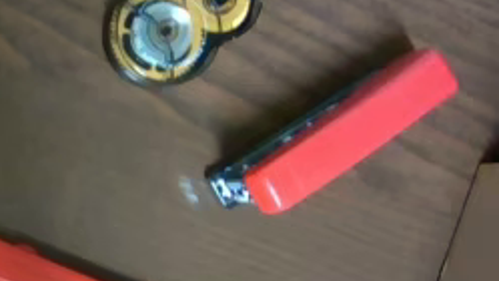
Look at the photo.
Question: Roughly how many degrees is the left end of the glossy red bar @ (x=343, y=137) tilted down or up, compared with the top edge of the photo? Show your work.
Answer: Ends: left (x=255, y=203); right (x=448, y=60)
Result: 37 deg down

